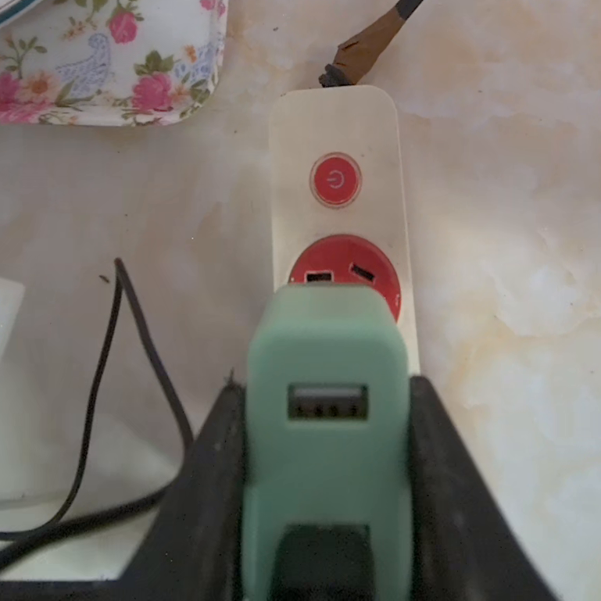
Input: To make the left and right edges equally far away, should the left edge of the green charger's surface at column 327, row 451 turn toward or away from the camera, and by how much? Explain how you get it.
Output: Normal (right, down, forward): x=-0.06, y=0.19, z=-0.98
Result: turn it toward the camera by 1°
